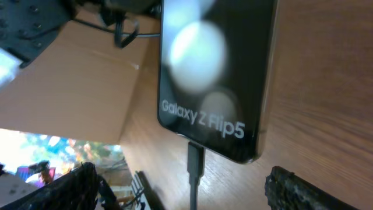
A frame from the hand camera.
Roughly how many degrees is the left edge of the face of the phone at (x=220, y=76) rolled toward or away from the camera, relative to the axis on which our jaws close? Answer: 47° away from the camera.
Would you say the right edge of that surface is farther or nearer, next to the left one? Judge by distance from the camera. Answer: Nearer.
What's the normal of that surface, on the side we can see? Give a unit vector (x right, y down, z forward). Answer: [-0.73, 0.08, -0.68]
